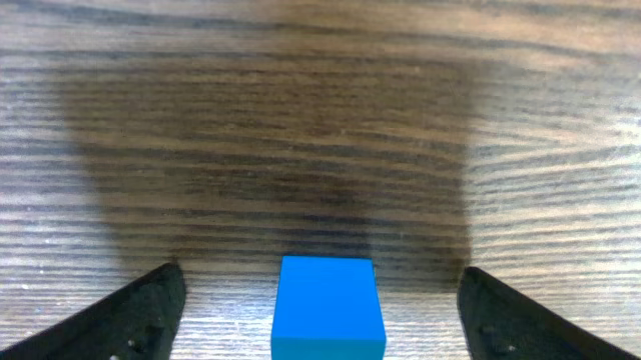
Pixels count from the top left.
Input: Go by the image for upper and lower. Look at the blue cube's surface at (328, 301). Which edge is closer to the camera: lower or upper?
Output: lower
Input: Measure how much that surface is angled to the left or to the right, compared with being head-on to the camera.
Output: right by 4°
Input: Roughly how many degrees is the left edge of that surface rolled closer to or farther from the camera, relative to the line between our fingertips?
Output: closer by 5°
